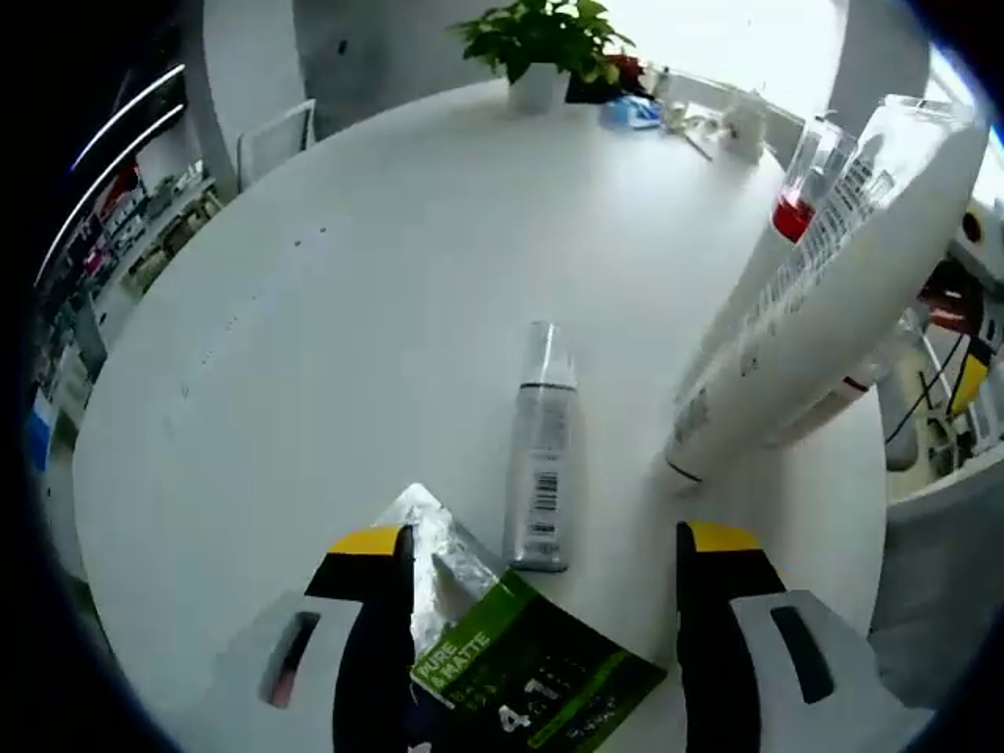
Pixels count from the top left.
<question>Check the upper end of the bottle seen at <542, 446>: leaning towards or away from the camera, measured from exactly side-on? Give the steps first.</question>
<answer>Ends: upper <548, 322>; lower <536, 569>
Axis, lower to upper (right, down, forward): (0.11, -0.81, 0.57)
Result: Away</answer>
